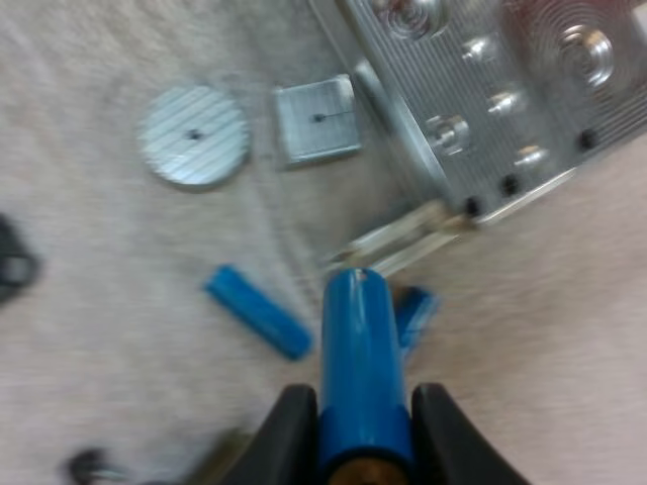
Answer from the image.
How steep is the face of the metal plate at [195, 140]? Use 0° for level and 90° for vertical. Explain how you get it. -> Normal (right, down, forward): [0.16, -0.11, -0.98]
Up: [0.18, -0.07, -0.98]
Result: 3°
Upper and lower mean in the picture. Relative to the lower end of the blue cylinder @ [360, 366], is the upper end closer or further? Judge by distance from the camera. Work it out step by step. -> Ends: upper [351, 269]; lower [368, 471]
Axis, lower to upper (right, down, forward): [0.00, -0.41, 0.91]
Result: further
